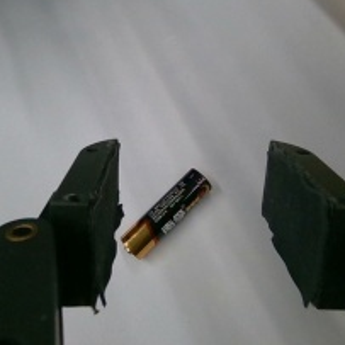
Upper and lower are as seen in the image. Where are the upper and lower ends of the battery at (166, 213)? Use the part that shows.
(203, 176) and (128, 252)

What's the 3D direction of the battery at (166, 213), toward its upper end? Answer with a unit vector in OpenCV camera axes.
(0.70, -0.71, 0.08)

